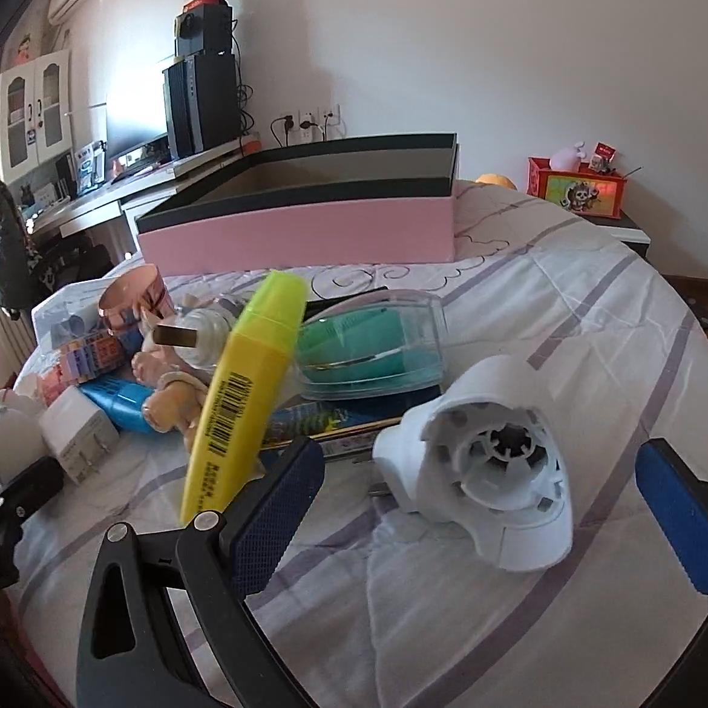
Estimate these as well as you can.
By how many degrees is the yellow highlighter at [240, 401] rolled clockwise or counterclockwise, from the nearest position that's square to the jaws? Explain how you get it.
Ends: upper [295, 274]; lower [204, 532]
Axis, lower to upper (right, down, forward): [0.35, -0.91, 0.23]
Fingers: [0.31, -0.30, 0.90]
Result: 18 deg CW
